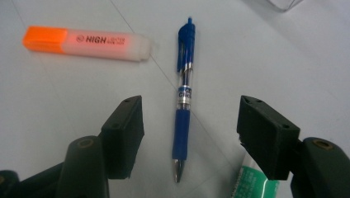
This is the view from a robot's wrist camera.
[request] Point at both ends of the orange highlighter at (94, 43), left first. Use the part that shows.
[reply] (22, 37) and (150, 48)
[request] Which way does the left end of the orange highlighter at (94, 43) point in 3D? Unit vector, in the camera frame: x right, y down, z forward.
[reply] x=-0.99, y=-0.10, z=0.07
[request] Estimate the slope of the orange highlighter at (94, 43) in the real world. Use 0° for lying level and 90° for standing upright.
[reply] 0°
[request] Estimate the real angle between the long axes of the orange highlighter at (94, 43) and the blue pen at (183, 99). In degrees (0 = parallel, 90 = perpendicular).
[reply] 87°
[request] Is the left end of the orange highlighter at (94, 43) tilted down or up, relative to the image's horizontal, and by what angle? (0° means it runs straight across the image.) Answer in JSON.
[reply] {"direction": "up", "degrees": 5}
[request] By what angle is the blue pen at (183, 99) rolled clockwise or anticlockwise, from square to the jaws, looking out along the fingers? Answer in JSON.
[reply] {"direction": "clockwise", "degrees": 5}
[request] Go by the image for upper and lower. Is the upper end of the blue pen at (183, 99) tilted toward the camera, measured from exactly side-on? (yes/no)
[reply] no
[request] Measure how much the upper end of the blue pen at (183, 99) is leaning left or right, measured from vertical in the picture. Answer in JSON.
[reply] {"direction": "right", "degrees": 3}
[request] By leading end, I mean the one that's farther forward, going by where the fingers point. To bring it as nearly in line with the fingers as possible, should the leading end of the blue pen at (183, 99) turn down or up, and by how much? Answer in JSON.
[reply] {"turn": "down", "degrees": 54}
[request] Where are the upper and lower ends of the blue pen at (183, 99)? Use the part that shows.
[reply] (188, 17) and (178, 182)
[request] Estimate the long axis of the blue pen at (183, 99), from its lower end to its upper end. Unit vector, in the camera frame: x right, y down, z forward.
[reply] x=0.07, y=-0.94, z=0.32
